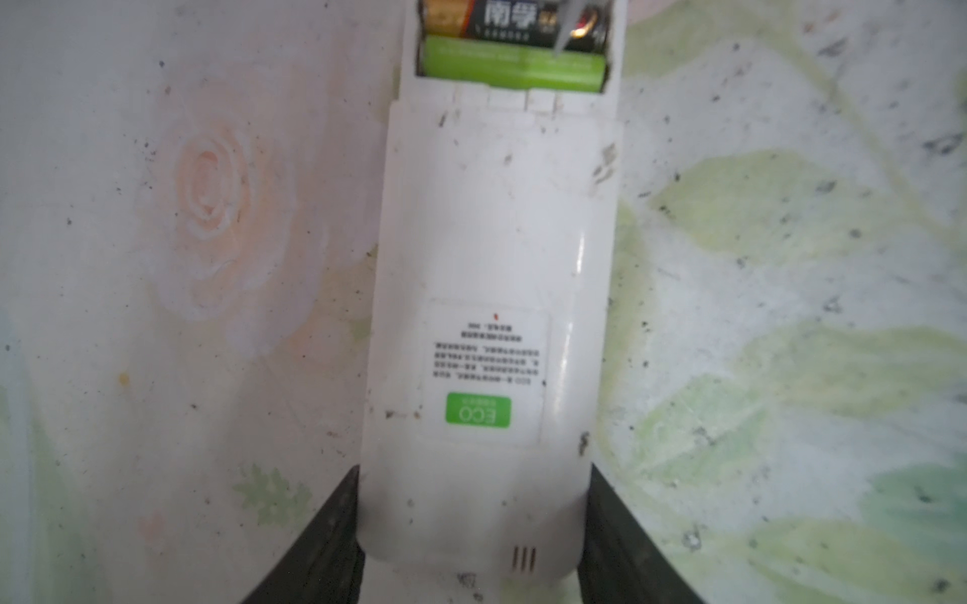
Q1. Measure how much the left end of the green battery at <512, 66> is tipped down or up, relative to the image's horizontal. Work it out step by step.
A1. Ends: left <422, 53>; right <604, 79>
Result: Up by 8°

